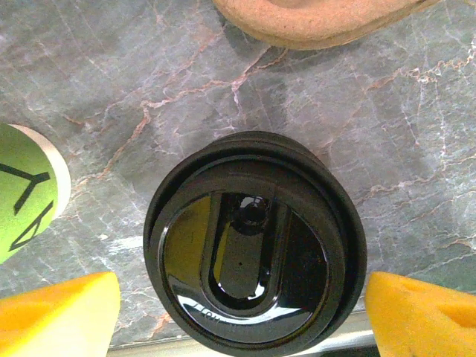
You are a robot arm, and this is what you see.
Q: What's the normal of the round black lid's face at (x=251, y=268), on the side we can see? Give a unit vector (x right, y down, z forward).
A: (-0.05, 0.18, -0.98)
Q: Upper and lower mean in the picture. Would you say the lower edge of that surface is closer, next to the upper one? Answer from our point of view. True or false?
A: false
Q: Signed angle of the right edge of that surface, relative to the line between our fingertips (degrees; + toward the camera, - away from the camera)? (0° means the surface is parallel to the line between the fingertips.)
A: 2
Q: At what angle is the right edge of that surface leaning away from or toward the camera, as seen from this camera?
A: 0 degrees
